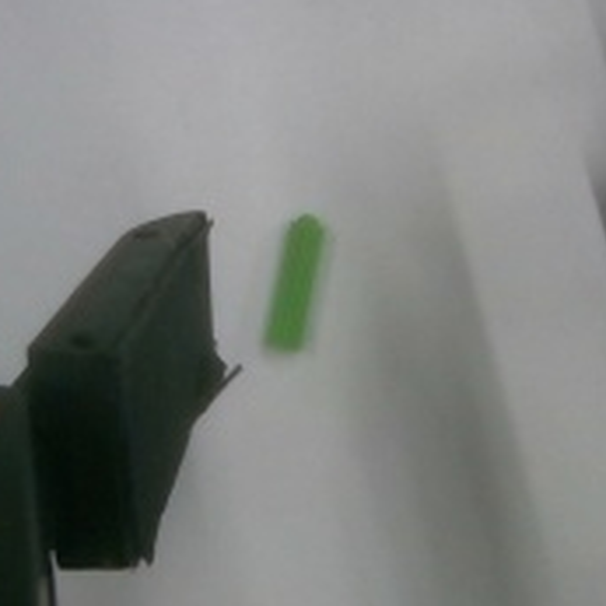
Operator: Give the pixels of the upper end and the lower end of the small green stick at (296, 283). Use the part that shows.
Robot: (310, 214) and (282, 353)
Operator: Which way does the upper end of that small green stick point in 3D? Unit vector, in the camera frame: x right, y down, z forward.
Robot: x=0.19, y=-0.98, z=-0.02
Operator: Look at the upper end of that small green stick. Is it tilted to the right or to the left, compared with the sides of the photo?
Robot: right
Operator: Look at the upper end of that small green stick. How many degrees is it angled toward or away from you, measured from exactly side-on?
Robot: 0 degrees
